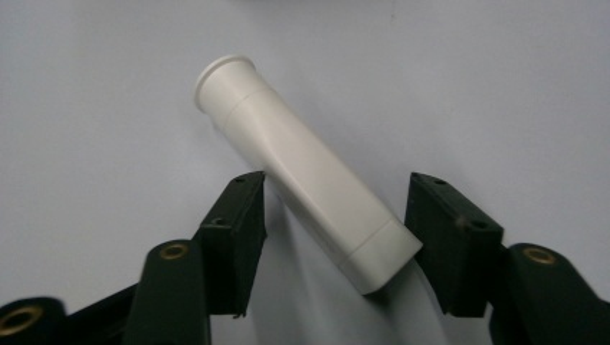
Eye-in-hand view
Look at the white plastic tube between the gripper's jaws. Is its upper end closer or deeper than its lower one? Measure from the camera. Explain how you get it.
Ends: upper (211, 63); lower (393, 276)
Axis, lower to upper (right, down, forward): (-0.63, -0.74, 0.23)
Result: deeper
